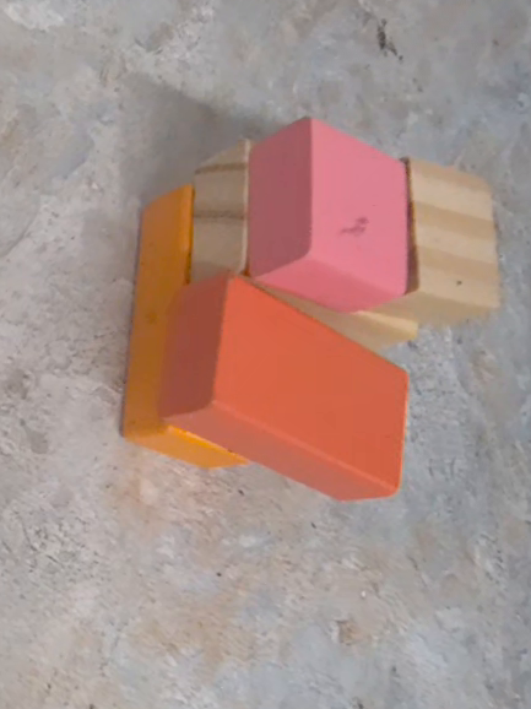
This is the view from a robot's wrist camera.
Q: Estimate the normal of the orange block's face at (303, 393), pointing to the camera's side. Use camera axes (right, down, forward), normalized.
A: [0.78, -0.18, -0.60]
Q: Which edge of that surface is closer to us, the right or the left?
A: Left.
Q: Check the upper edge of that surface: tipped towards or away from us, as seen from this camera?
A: Away.
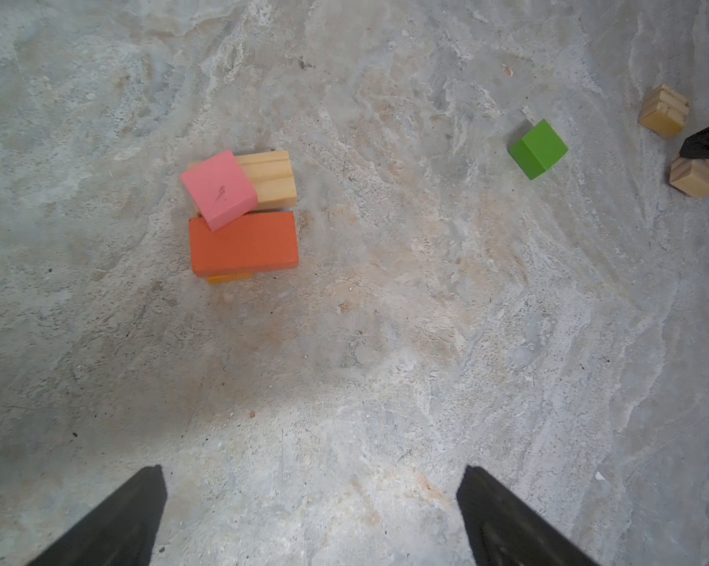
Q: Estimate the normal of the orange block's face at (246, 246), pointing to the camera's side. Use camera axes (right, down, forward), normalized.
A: [0.27, -0.18, -0.95]
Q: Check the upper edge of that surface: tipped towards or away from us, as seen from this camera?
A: Away.
